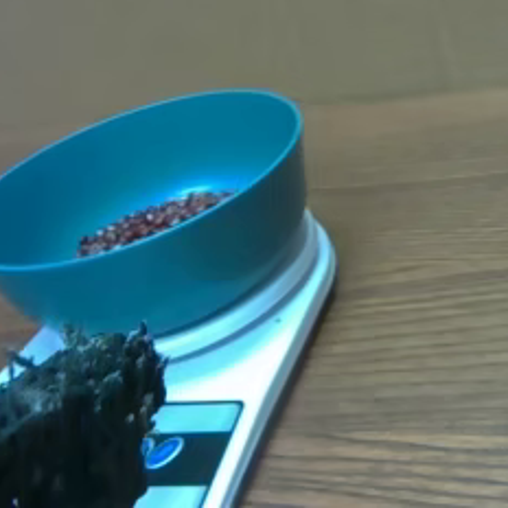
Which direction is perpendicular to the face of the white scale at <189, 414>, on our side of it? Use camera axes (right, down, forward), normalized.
(-0.31, -0.74, -0.60)
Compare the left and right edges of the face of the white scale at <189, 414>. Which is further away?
Left
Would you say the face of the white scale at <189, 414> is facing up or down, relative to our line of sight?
Up
